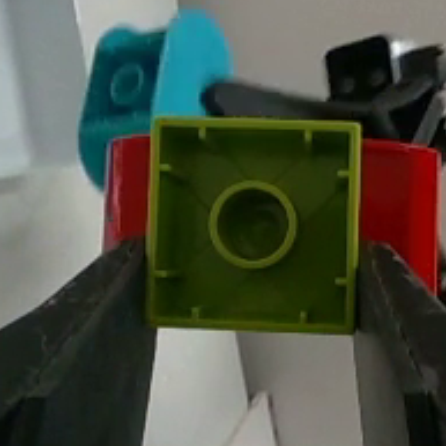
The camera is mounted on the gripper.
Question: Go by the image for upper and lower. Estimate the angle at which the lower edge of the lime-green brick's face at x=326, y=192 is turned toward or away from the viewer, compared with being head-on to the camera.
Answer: 4° toward.

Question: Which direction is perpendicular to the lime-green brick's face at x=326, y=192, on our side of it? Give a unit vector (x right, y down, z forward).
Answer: x=-0.14, y=-0.03, z=-0.99

